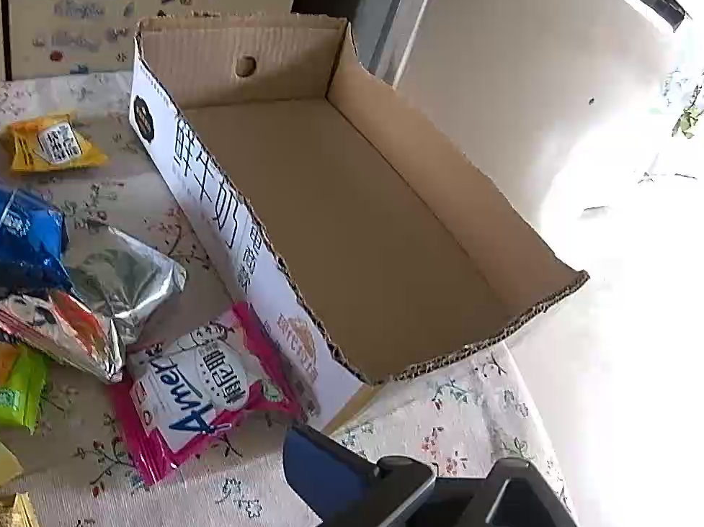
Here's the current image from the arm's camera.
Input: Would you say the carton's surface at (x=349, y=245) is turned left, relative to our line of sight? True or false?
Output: False.
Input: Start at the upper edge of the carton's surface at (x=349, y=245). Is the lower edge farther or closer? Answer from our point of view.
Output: Closer.
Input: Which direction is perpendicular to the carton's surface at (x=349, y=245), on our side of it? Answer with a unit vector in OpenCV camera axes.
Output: [0.37, -0.62, -0.69]
